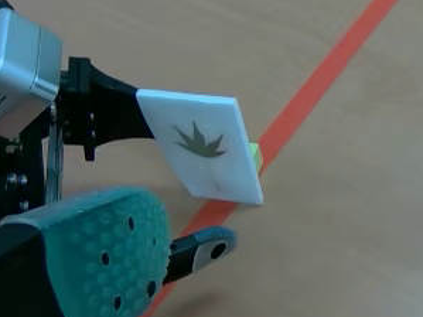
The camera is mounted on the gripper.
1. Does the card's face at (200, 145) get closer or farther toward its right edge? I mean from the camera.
Closer.
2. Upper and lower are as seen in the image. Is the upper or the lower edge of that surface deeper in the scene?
Lower.
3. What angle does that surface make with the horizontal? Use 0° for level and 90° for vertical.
88°.
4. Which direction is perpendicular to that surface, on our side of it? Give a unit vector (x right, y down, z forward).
[-0.32, 0.77, -0.56]
